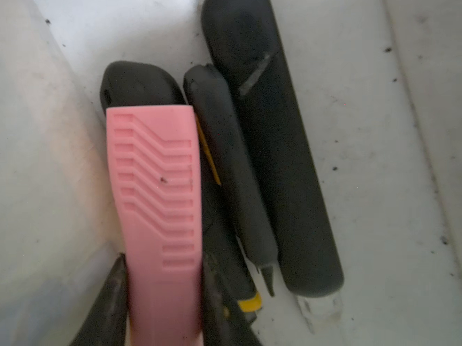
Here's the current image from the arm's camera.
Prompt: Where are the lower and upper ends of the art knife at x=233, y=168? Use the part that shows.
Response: x=274, y=295 and x=200, y=63

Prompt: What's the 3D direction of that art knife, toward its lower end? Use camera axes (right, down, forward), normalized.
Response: [0.28, 0.91, 0.31]

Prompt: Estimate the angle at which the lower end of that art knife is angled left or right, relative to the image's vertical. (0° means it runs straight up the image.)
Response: Right by 18 degrees

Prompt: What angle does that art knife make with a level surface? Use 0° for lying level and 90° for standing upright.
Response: 3 degrees

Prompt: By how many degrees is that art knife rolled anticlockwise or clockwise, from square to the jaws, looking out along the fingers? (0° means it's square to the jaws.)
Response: Anticlockwise by 21 degrees

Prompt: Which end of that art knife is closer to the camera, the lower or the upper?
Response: The upper end

